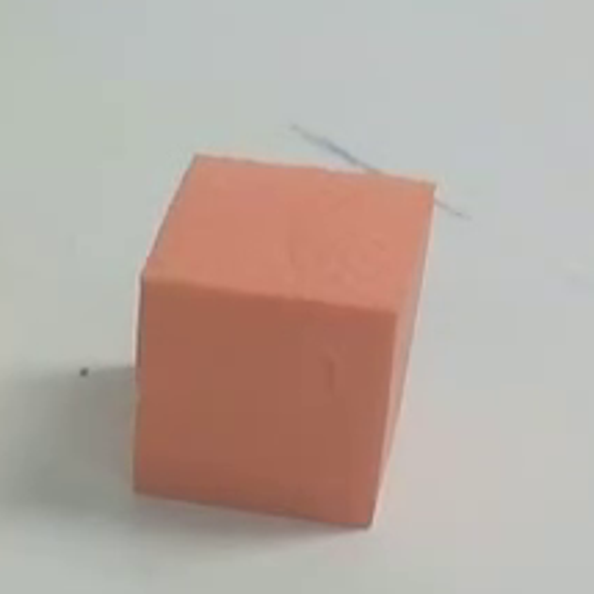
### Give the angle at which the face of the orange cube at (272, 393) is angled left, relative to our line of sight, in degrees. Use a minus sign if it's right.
10

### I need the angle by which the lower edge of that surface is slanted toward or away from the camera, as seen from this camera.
36 deg away.

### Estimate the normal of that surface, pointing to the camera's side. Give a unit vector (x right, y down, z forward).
x=-0.14, y=0.54, z=-0.83

